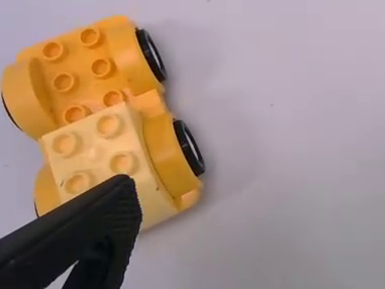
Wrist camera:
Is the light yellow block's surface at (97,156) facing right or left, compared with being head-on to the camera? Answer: left
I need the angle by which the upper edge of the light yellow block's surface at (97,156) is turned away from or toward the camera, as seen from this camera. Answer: 8° away from the camera
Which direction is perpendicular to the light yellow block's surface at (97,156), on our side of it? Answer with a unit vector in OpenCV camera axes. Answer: x=-0.15, y=-0.14, z=-0.98
